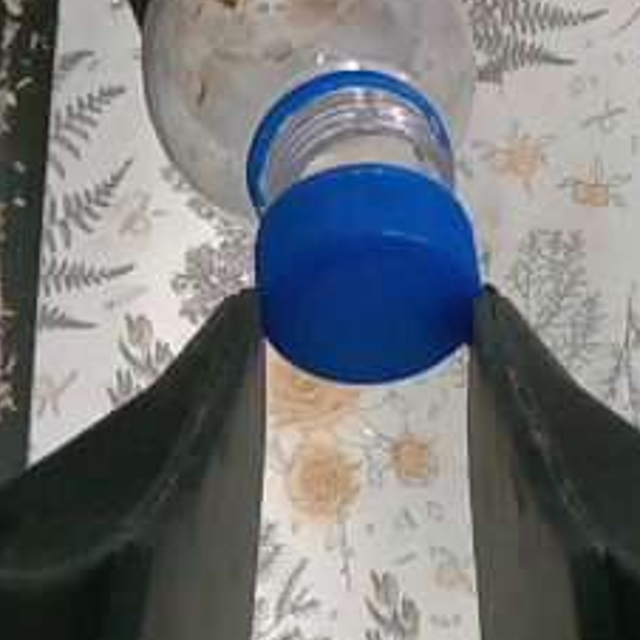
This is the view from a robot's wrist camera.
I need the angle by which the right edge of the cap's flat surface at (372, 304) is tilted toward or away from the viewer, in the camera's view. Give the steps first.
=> Normal (right, down, forward): (0.03, 0.66, -0.75)
Result: away from the viewer by 5°
